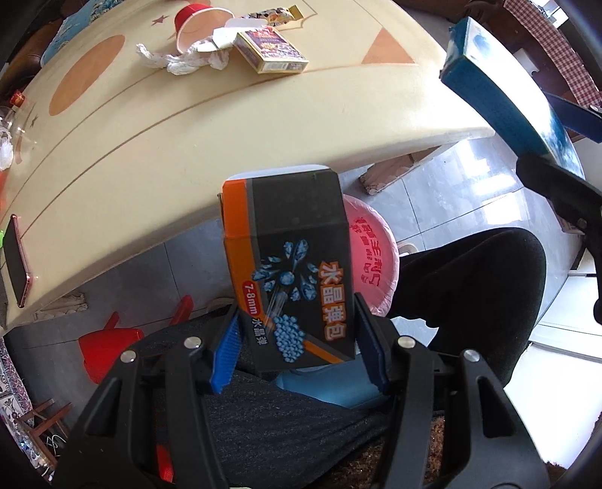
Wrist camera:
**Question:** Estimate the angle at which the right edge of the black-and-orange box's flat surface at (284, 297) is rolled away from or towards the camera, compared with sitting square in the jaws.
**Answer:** Away by 4°.

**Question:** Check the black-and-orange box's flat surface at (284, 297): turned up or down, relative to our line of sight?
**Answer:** Down.

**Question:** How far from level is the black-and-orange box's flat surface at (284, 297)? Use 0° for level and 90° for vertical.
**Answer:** 14°.

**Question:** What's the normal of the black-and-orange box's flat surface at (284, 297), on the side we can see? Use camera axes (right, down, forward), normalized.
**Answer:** x=0.08, y=0.19, z=-0.98

